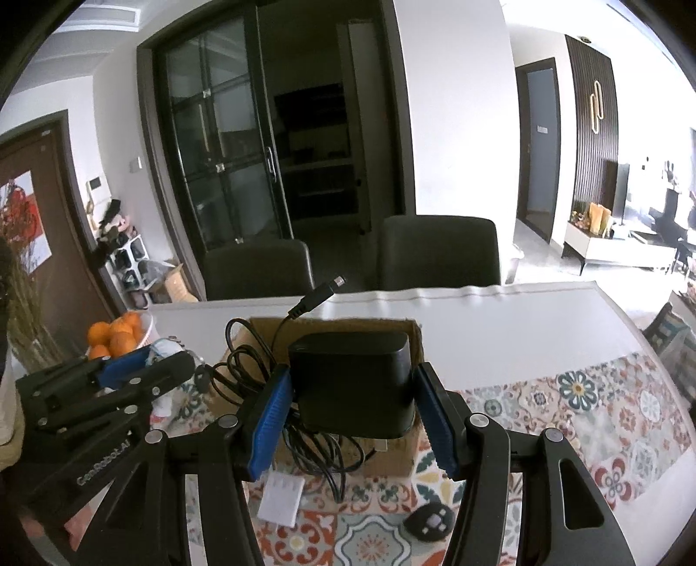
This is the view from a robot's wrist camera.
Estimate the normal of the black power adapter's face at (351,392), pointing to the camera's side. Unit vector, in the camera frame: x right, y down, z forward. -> x=-0.27, y=0.13, z=-0.95
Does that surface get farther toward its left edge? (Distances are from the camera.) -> Yes
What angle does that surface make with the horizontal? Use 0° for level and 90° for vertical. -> 66 deg
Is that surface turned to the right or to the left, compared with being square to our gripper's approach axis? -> To the left
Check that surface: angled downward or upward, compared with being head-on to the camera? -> Downward
